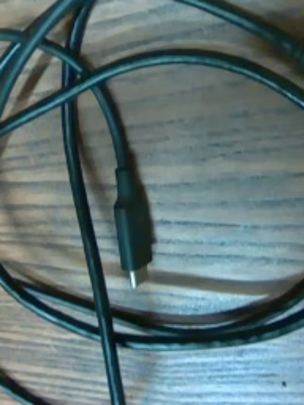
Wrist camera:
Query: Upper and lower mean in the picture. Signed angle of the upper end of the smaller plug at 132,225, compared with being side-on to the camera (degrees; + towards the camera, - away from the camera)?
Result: 18
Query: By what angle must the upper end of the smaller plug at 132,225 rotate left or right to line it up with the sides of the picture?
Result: turn it 6 degrees right
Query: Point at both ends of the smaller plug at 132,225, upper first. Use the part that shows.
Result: 126,167 and 139,286
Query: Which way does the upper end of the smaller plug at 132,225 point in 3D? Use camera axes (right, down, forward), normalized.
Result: [-0.09, -0.96, -0.26]
